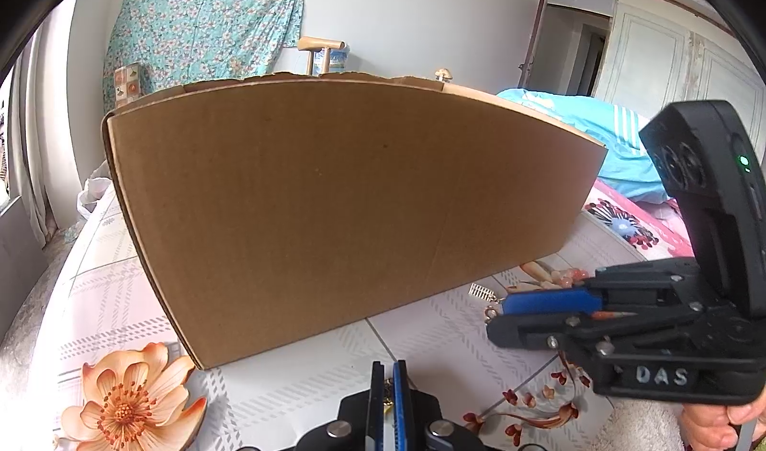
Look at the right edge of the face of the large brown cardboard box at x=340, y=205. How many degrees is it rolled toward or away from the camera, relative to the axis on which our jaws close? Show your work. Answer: Normal (right, down, forward): x=0.48, y=0.53, z=-0.70
Line between the fingertips: x=1.00, y=0.01, z=0.01
Result: 29° away from the camera
